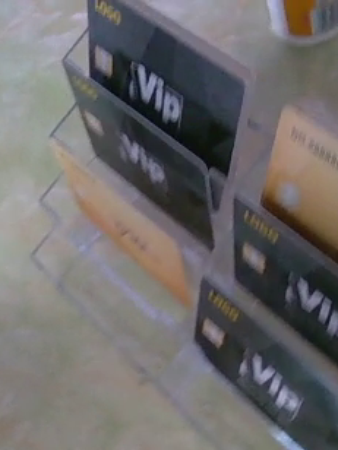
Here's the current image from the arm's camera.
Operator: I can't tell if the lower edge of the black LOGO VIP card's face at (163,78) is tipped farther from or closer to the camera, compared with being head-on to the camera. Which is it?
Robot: Farther from the camera.
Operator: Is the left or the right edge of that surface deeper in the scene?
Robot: The left edge.
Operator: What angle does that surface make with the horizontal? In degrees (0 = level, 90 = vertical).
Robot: 54 degrees.
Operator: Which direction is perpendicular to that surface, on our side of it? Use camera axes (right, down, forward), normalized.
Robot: x=-0.75, y=0.33, z=-0.57
